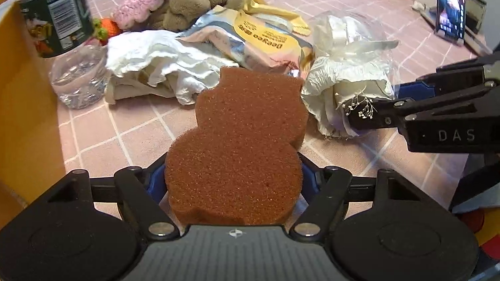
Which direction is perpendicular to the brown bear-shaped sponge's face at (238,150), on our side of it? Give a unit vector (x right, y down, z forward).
[0.03, -0.59, -0.81]

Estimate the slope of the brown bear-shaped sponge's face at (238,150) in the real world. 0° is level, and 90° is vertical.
2°

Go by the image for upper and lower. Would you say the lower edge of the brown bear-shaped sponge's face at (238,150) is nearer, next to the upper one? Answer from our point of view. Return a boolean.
True

